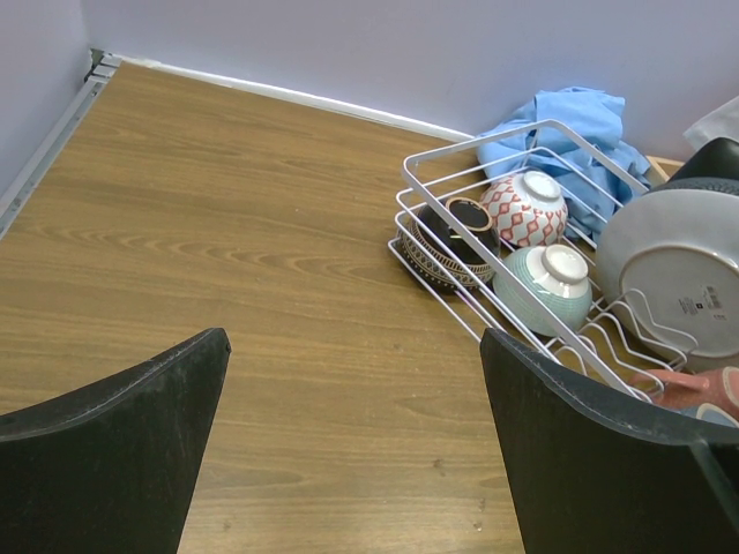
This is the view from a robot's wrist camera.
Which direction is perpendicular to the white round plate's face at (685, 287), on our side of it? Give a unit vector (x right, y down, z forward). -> (-0.78, 0.49, -0.40)
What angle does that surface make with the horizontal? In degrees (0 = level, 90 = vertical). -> 77°.
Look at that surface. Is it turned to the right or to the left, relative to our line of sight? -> Left.
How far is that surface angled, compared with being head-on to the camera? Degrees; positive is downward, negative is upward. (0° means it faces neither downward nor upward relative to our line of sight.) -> 33
